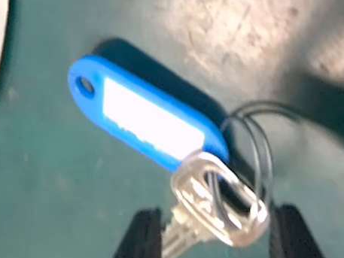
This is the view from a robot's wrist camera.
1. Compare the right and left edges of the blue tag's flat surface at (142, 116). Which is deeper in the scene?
left
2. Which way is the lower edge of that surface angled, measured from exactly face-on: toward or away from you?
away
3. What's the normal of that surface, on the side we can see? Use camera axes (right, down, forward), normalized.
[-0.52, 0.56, -0.64]
